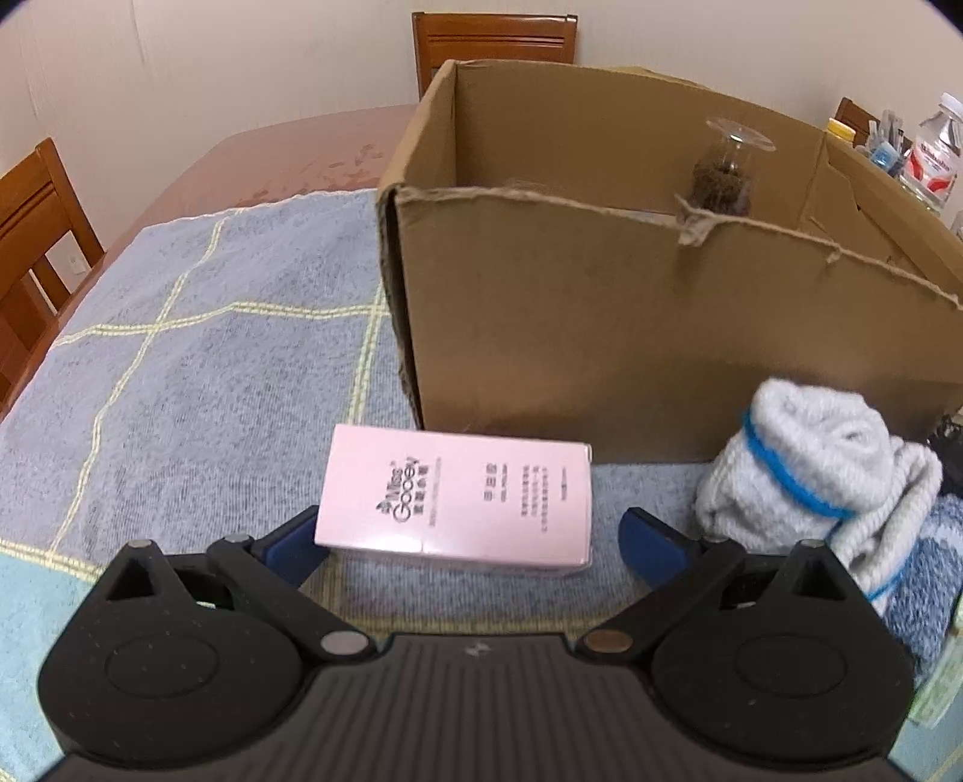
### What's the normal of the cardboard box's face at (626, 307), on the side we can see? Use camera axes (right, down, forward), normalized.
(-0.07, 0.78, -0.62)

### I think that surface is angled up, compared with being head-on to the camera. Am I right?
No.

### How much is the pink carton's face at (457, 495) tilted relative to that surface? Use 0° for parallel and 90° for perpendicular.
79 deg.

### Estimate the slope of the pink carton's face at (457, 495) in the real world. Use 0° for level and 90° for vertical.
12 deg.

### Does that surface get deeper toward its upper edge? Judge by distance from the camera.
Yes.

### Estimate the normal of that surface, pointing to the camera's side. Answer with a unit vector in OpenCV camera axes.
(0.03, -0.47, -0.88)

